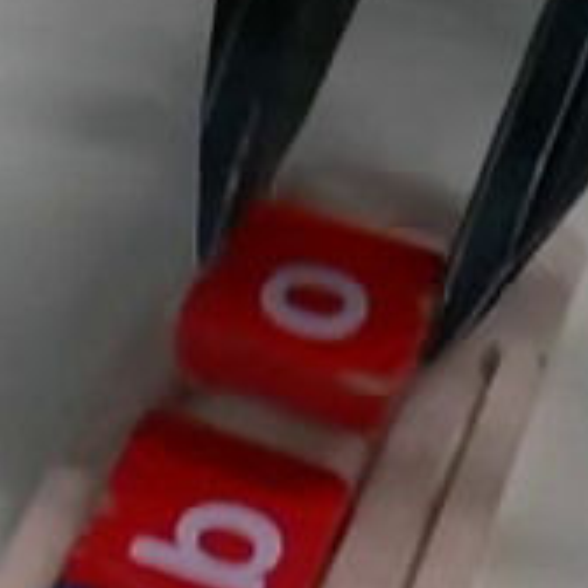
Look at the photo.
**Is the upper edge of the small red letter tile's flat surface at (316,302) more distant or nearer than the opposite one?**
More distant

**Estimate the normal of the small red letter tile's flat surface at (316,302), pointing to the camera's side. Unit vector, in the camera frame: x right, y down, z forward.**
[0.05, -0.68, -0.73]

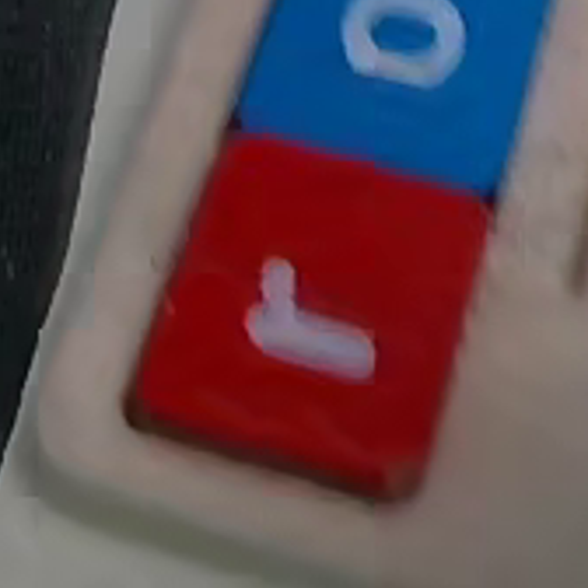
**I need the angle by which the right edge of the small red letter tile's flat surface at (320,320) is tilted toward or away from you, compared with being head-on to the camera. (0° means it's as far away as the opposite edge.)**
2 deg toward

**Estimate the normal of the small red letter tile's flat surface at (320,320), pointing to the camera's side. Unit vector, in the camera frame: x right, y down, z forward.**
[-0.06, -0.21, -0.98]

